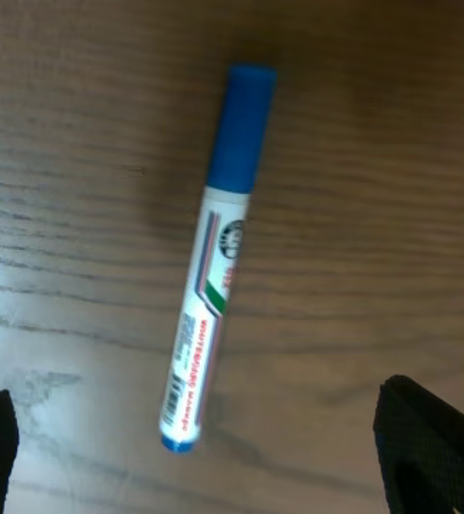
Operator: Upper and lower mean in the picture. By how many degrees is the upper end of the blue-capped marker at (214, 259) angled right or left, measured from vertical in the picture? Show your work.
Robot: Ends: upper (255, 65); lower (173, 451)
Result: 12 degrees right
